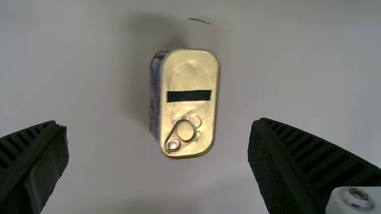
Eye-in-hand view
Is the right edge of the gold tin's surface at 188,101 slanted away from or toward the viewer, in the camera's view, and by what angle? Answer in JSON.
{"direction": "away", "degrees": 23}
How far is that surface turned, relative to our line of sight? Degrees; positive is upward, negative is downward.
-12
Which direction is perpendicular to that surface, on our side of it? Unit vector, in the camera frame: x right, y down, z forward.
x=0.40, y=0.21, z=-0.89
